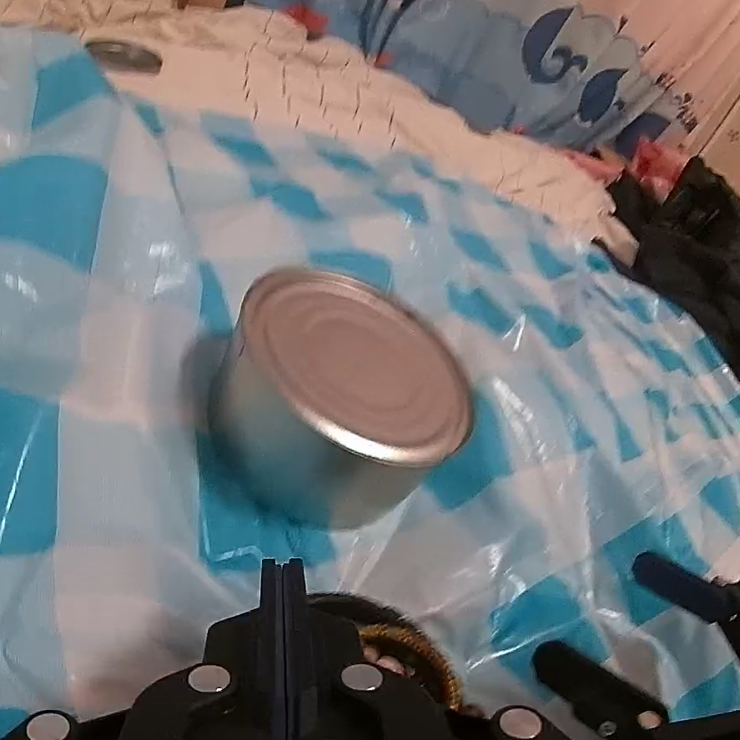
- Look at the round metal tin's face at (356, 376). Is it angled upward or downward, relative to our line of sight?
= Up
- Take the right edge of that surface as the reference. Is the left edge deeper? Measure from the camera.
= No
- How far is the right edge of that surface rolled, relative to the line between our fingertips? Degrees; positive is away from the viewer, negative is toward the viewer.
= 22
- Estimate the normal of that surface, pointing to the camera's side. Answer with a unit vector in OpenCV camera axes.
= [0.51, -0.64, -0.58]
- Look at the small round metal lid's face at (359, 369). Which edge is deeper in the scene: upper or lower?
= Upper
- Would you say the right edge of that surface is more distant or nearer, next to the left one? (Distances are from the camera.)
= More distant
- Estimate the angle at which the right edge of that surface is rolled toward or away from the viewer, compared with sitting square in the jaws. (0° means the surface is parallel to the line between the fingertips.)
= 21° away
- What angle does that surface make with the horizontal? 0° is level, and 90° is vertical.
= 3°
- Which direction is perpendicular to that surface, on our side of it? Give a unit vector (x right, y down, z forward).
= [0.51, -0.64, -0.58]
